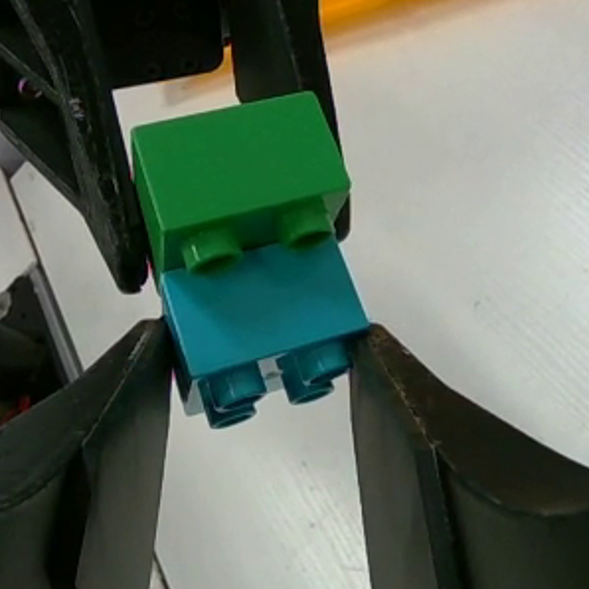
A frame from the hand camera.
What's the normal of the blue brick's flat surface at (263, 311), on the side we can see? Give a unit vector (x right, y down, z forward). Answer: x=0.12, y=-0.35, z=-0.93
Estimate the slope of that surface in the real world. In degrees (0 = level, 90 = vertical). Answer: 41°
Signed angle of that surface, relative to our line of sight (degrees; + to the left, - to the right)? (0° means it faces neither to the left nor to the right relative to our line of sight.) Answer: -5
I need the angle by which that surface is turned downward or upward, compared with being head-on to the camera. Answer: 20° upward
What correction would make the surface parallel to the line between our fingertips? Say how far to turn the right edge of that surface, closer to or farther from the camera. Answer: turn it 6° closer to the camera
